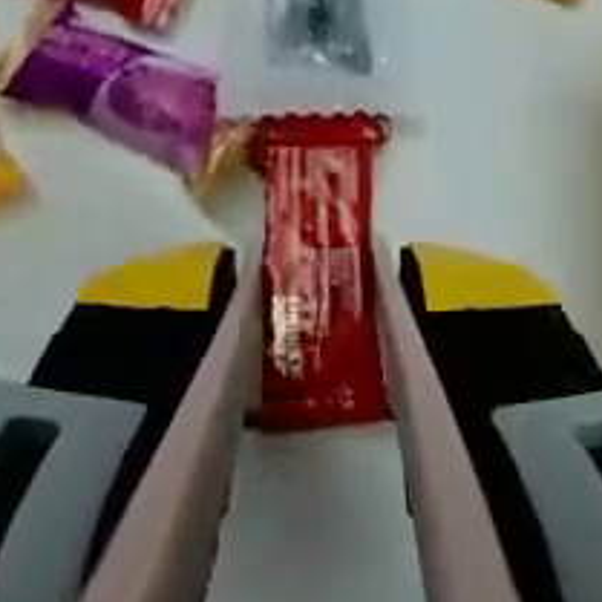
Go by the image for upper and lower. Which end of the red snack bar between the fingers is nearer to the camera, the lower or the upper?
the lower end
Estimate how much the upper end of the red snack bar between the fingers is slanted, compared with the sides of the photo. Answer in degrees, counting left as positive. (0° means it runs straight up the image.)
2
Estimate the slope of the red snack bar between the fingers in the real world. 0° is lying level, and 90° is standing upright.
0°
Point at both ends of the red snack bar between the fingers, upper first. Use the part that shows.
x=313, y=117 and x=322, y=431
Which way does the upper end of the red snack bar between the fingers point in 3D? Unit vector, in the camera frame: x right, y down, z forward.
[-0.01, -0.99, 0.12]
